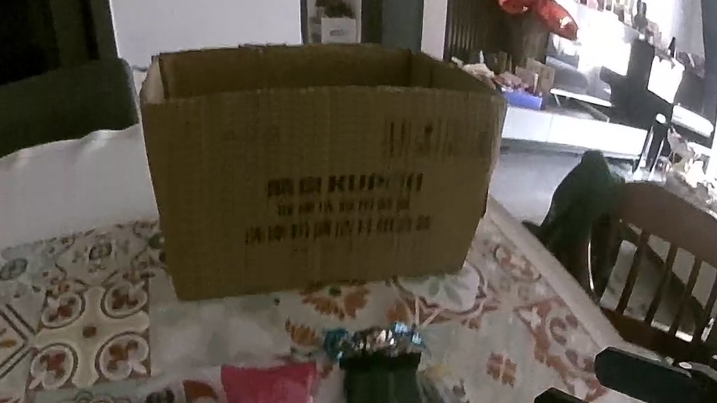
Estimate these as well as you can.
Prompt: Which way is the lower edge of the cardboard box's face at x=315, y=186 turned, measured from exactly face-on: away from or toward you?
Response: Away from me

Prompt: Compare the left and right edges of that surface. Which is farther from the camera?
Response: The right edge

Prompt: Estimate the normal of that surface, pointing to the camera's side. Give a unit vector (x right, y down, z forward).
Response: (0.30, 0.53, -0.79)

